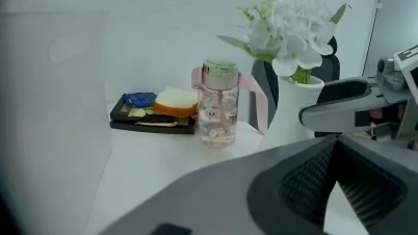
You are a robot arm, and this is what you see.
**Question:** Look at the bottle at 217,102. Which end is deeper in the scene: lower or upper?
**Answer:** lower

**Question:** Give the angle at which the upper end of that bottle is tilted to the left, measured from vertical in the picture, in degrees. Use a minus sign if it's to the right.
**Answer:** -4

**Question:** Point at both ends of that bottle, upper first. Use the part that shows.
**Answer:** 221,60 and 216,146

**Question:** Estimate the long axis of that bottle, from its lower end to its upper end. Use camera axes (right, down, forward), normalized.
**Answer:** (0.01, -0.84, -0.54)

